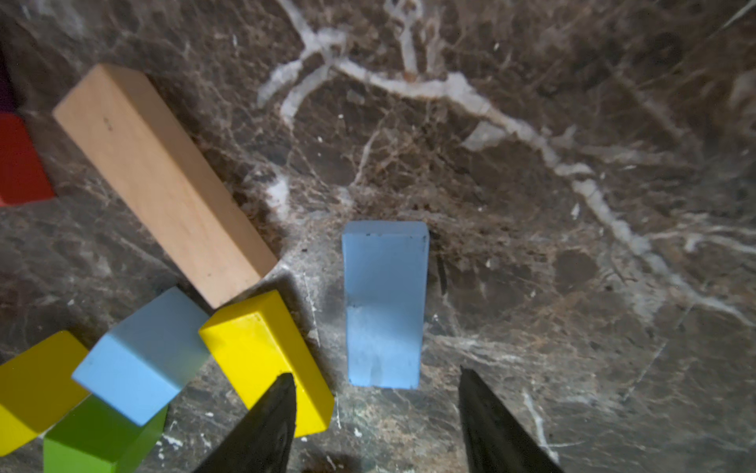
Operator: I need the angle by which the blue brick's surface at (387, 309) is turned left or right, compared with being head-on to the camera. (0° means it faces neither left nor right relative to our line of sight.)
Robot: Left by 2°
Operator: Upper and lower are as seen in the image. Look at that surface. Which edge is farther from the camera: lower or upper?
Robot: Lower
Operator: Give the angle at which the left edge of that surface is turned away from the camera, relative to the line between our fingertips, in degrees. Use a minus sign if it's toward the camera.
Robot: 4
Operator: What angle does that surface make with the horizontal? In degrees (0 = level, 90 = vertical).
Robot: 0°
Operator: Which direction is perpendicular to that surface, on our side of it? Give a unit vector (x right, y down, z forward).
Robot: (-0.07, 0.34, -0.94)
